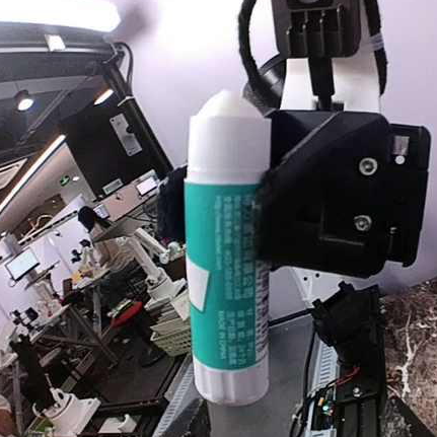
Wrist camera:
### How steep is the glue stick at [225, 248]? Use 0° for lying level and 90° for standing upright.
61°

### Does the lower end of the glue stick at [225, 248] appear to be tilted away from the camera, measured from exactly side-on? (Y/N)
Y

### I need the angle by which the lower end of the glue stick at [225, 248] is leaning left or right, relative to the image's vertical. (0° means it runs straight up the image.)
1° right

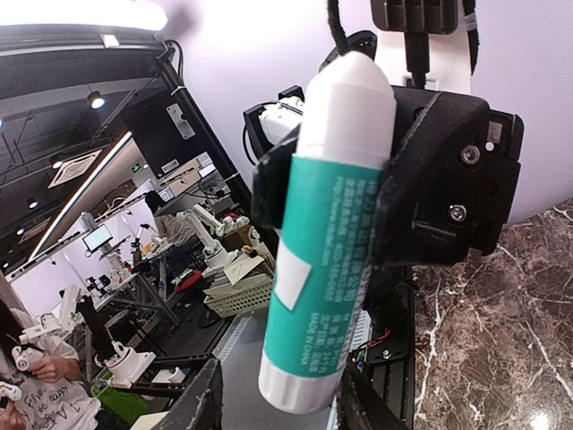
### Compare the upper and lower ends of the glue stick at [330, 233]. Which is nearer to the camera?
upper

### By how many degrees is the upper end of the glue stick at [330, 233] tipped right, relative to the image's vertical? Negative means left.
10

